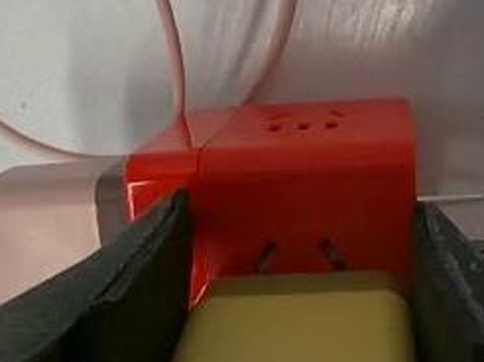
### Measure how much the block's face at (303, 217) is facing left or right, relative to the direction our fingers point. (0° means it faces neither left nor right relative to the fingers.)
2° left

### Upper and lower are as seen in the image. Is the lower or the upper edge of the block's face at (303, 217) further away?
the lower edge

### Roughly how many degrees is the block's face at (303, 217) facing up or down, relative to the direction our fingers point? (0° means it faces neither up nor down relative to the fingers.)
44° up

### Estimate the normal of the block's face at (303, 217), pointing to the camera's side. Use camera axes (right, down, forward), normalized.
(-0.16, 0.18, -0.97)

